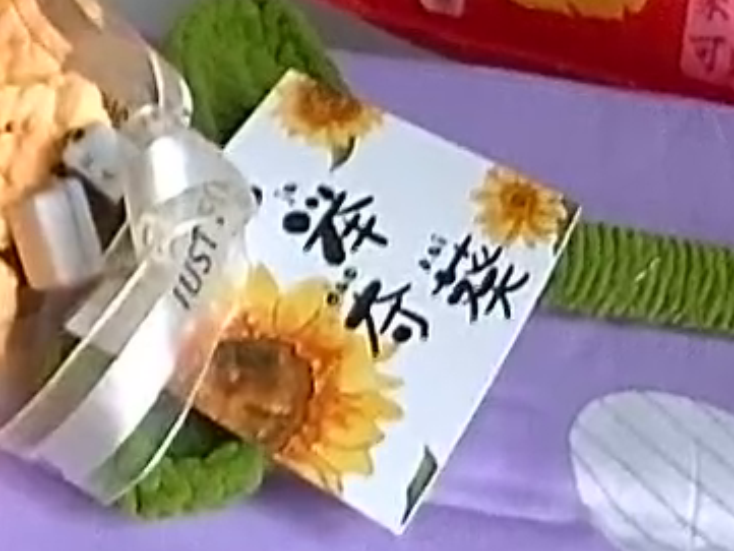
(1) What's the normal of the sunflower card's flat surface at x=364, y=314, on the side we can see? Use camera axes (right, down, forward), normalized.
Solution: x=0.17, y=-0.63, z=-0.76
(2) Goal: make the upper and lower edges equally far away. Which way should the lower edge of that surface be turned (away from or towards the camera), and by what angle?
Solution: turn it 38 degrees away from the camera
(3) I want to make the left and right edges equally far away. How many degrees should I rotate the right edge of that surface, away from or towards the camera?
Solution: turn it 13 degrees towards the camera
